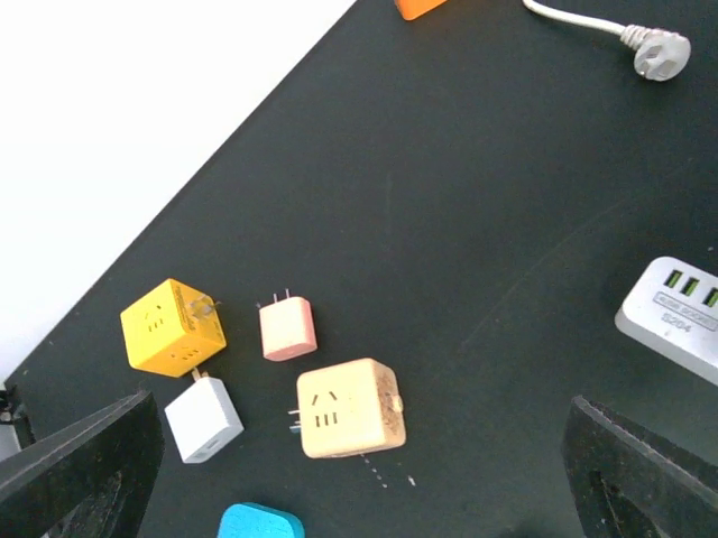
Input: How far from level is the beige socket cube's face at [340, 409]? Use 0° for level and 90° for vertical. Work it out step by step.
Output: Normal (right, down, forward): (-0.36, -0.35, -0.87)
Up: (-0.38, -0.36, -0.85)
Result: 1 degree
